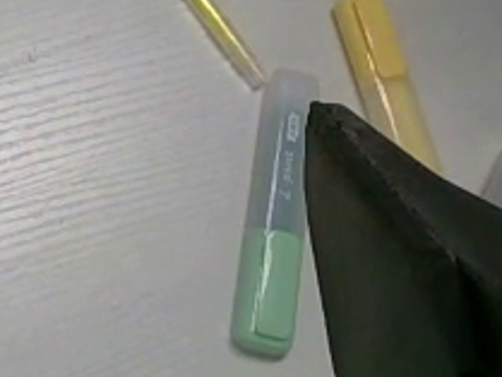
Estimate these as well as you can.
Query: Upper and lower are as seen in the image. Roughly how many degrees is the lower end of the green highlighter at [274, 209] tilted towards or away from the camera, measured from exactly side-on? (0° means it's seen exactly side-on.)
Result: 17 degrees towards.
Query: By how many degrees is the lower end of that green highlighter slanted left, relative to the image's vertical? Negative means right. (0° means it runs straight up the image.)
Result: 5
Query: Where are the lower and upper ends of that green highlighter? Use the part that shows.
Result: [260, 356] and [287, 70]
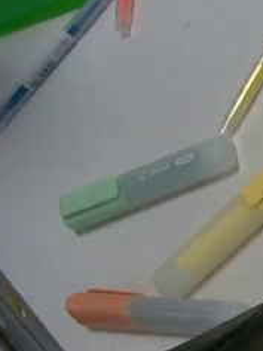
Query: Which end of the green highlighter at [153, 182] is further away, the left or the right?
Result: Left.
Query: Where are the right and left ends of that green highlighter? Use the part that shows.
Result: [236, 149] and [61, 218]
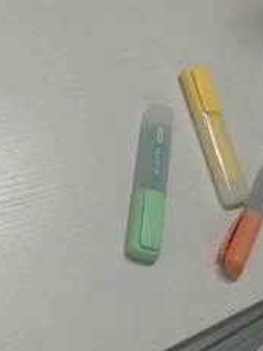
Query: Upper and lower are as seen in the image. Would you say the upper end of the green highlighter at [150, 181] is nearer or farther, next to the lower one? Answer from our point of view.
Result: Farther.
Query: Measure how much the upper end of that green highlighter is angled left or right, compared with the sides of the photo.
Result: 7 degrees right.
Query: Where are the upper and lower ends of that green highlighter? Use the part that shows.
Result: [159, 104] and [140, 263]
